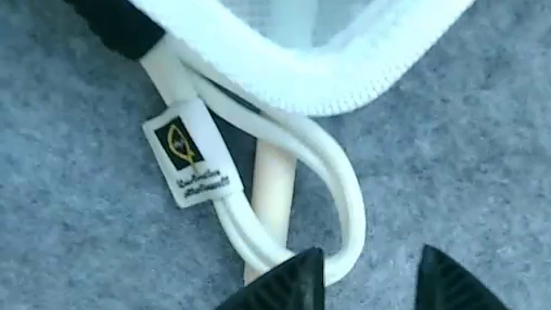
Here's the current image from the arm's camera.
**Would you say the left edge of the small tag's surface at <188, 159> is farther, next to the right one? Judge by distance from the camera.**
yes

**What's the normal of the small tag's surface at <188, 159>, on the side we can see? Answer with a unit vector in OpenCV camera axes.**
(-0.54, 0.32, -0.77)

